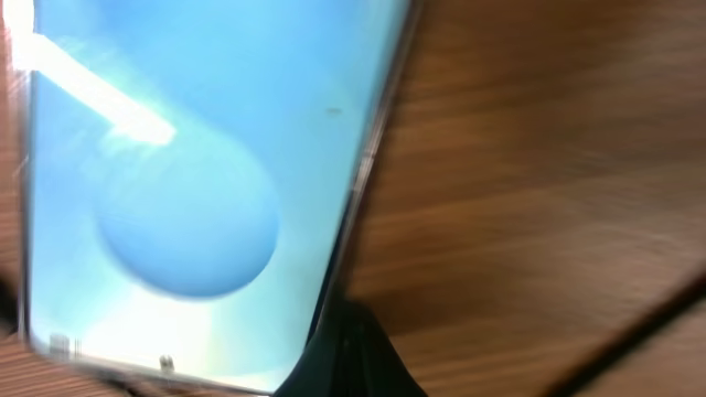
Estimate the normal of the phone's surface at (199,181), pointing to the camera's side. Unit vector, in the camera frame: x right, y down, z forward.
(0.00, 0.28, -0.96)
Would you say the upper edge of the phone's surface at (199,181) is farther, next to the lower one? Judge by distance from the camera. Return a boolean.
false
